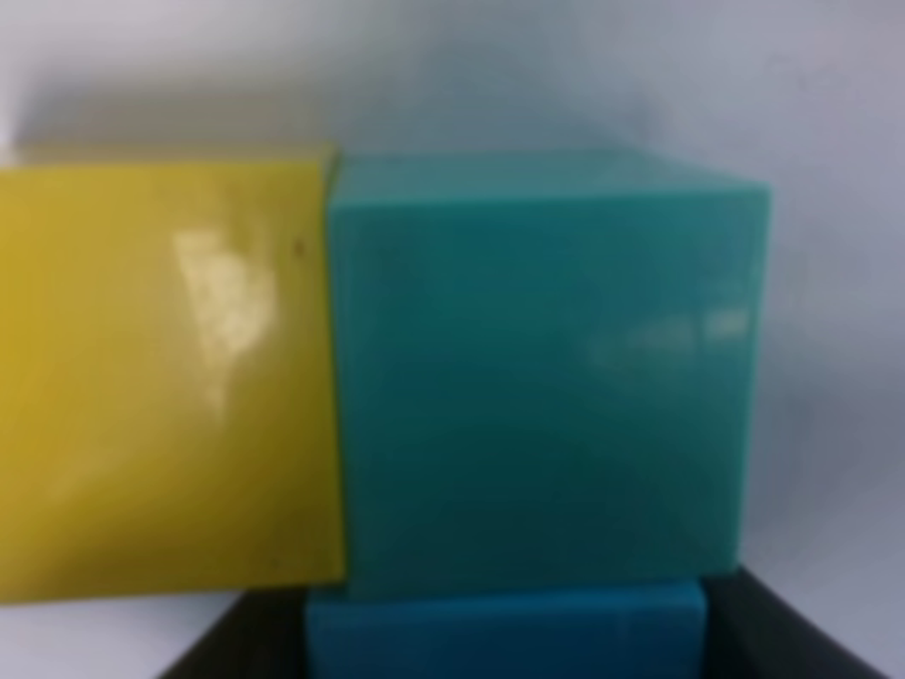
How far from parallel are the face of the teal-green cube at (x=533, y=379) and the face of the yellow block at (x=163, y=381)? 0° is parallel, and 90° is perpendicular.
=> 2°.
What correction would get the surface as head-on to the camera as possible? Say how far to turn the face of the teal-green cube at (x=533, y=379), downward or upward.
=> Turn it 21° upward.
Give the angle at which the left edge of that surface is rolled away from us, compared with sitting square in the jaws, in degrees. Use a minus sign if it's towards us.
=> -2
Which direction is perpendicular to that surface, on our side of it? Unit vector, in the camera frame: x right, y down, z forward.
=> [0.07, 0.31, -0.95]
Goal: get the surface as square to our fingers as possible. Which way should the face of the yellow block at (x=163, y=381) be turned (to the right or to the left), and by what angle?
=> Turn it 2° to the left.
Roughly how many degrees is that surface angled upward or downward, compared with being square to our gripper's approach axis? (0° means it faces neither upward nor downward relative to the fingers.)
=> 6° upward.
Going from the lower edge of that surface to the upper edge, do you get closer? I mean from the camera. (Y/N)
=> Y
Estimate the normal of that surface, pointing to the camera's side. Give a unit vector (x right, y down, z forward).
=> [0.07, 0.29, -0.96]
